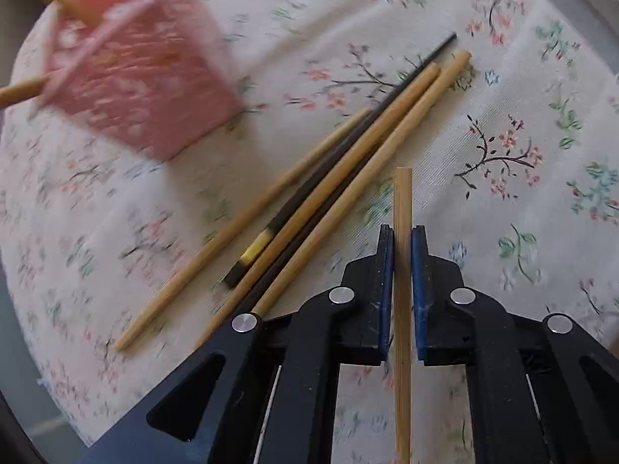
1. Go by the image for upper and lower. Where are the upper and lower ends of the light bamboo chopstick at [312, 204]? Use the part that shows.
[438, 66] and [197, 346]
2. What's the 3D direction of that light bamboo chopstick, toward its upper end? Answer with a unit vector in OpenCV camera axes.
(0.65, -0.75, -0.13)
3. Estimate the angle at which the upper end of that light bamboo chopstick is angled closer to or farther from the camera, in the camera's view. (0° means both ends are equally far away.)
5 degrees closer.
